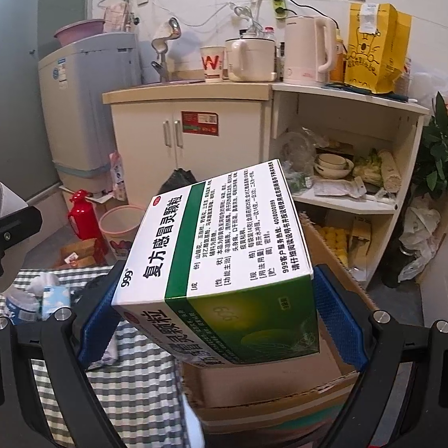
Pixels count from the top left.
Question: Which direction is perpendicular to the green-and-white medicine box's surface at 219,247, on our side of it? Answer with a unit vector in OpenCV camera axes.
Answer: x=-0.33, y=-0.69, z=-0.64

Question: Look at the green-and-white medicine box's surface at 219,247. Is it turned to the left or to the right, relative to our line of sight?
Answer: To the left

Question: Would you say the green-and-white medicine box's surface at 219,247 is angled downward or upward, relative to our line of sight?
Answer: Upward

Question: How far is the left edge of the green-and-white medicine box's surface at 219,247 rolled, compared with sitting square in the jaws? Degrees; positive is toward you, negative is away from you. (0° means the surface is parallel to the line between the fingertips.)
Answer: -19

